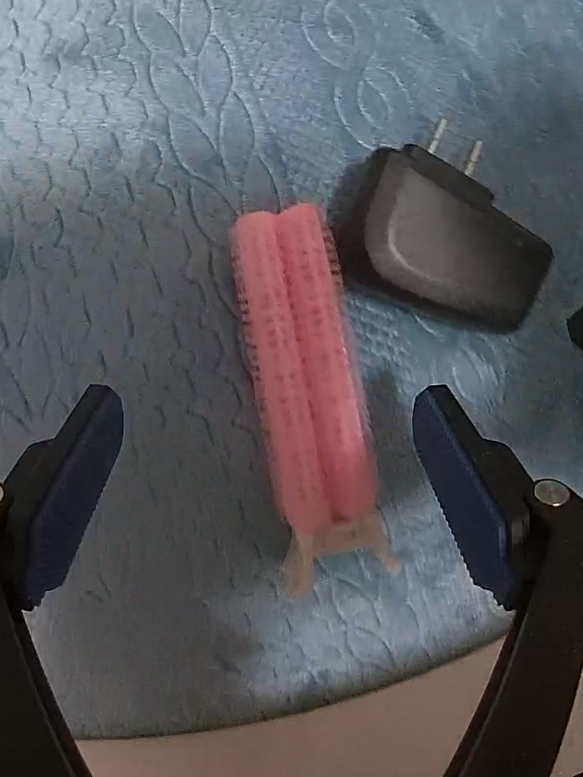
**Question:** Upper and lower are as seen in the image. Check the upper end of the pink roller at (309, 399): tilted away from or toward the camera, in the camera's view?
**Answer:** toward

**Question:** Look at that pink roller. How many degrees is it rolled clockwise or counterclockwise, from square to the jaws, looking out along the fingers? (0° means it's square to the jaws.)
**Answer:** counterclockwise by 10°

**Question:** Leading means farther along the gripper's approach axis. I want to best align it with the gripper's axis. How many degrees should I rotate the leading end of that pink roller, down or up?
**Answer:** turn it down by 69°

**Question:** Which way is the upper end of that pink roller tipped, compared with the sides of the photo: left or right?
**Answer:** left

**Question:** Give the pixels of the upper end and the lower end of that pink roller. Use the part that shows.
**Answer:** (279, 208) and (336, 588)

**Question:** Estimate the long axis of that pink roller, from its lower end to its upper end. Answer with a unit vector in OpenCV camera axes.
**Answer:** x=-0.15, y=-0.97, z=-0.17

